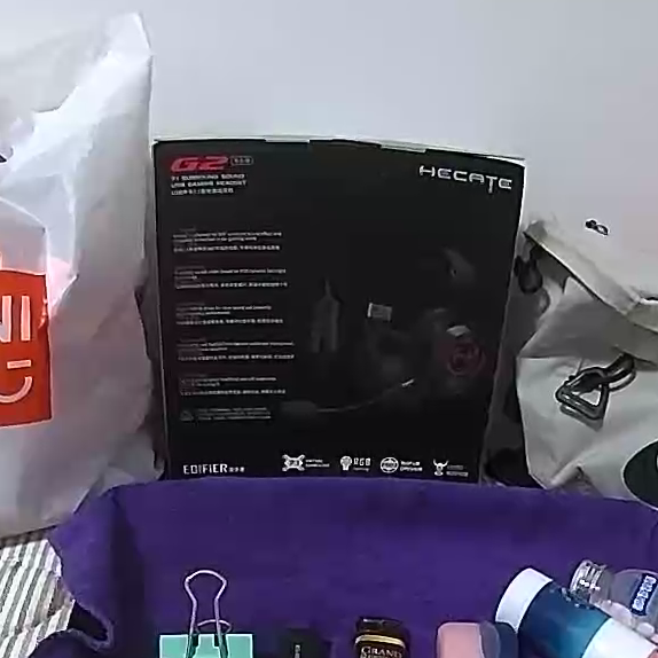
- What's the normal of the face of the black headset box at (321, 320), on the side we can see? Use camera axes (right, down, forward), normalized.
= [0.11, 0.24, -0.96]
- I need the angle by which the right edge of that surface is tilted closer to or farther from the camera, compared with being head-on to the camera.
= 6° farther from the camera
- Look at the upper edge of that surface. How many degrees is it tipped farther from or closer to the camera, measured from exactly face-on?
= 13° closer to the camera
